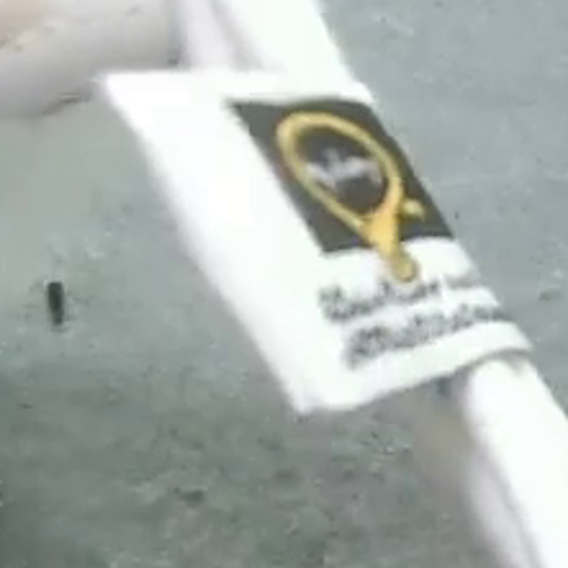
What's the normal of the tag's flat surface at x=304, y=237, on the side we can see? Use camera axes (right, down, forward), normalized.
x=0.28, y=-0.48, z=-0.83

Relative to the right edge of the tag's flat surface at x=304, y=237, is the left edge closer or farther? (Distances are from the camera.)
closer

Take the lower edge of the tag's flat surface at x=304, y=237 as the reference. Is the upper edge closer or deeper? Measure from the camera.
deeper

